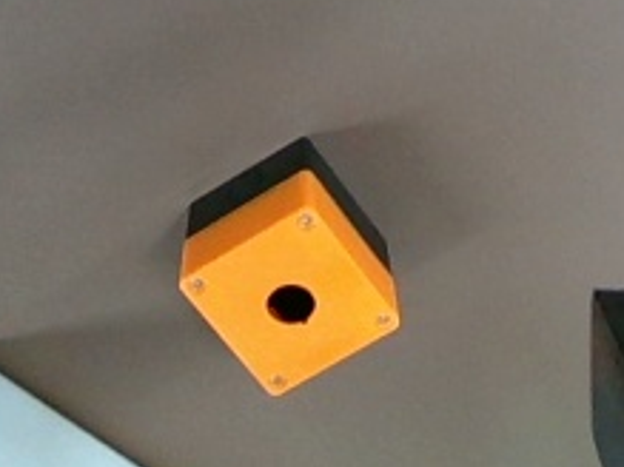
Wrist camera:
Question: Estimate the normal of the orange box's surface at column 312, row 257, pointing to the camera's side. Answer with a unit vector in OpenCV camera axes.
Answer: x=0.02, y=0.56, z=-0.83

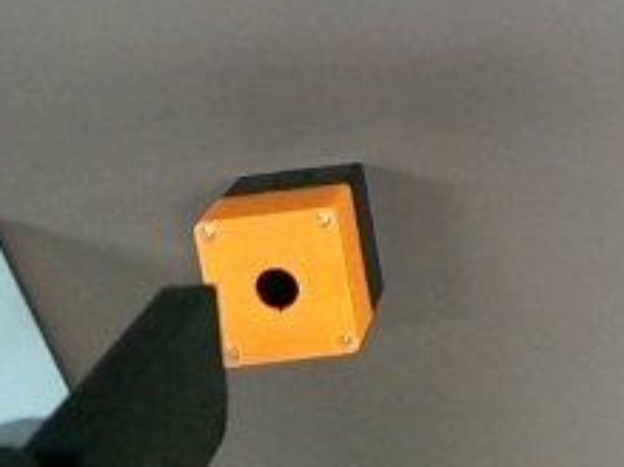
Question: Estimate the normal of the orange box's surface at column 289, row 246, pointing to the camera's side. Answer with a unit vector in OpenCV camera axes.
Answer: x=-0.25, y=0.39, z=-0.88

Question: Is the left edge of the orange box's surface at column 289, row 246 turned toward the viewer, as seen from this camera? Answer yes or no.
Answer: no

